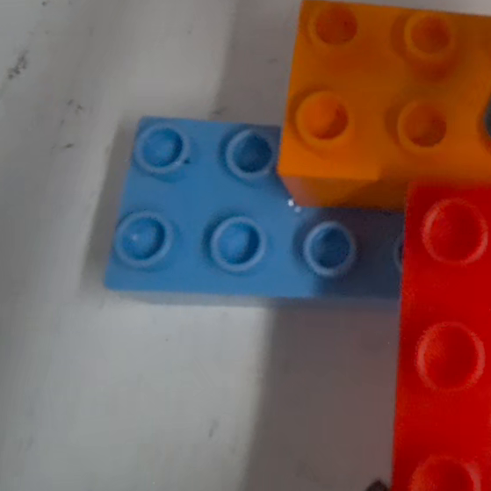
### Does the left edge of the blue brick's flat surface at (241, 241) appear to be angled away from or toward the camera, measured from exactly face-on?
away from the camera

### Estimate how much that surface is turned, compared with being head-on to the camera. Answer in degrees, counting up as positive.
8

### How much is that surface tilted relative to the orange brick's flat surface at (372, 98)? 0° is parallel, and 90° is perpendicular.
4 degrees

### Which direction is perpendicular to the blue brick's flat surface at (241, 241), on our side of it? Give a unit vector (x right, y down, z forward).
[-0.28, -0.12, -0.95]

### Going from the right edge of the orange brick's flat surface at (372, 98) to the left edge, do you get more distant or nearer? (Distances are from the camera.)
more distant

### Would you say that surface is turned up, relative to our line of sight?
yes

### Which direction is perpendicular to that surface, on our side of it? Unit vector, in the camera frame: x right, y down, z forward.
[-0.33, -0.17, -0.93]

